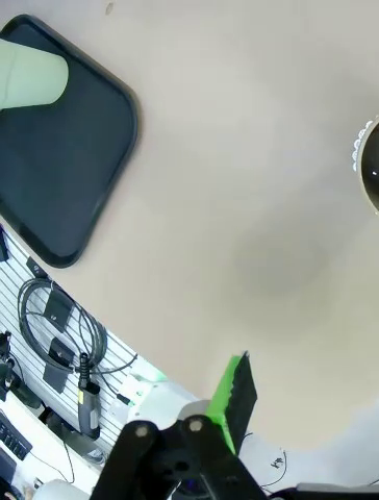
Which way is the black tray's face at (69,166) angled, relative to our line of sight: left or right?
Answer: left
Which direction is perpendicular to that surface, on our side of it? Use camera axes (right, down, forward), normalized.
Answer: [-0.38, 0.29, -0.88]
